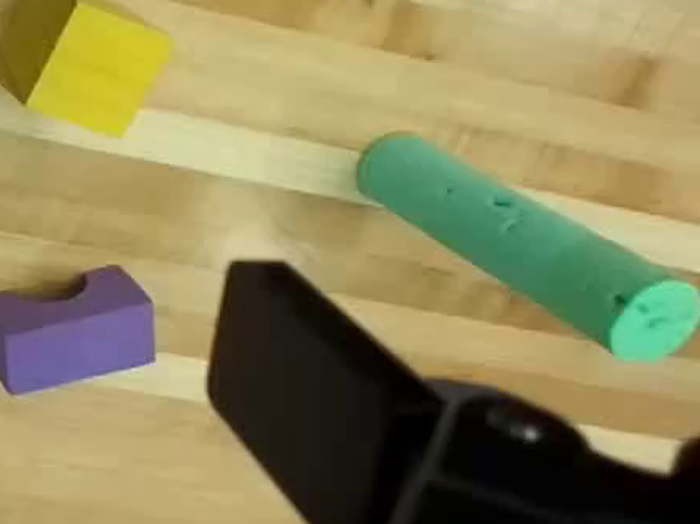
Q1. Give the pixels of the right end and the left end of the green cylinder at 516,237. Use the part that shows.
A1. 685,342 and 369,145

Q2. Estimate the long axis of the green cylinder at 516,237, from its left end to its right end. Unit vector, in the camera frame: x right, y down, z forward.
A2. x=0.55, y=0.49, z=-0.68

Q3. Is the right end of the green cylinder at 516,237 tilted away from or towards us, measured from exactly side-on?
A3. Towards

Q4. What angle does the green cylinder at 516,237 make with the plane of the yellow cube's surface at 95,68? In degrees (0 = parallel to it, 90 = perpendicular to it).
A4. 88 degrees

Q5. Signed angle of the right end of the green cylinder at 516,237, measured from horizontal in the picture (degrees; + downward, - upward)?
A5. 32

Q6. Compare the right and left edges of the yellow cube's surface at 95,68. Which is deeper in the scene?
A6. Right

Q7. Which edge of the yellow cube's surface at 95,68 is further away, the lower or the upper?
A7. Lower

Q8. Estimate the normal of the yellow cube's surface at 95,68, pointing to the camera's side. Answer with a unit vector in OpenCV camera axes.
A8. x=0.53, y=0.46, z=-0.71

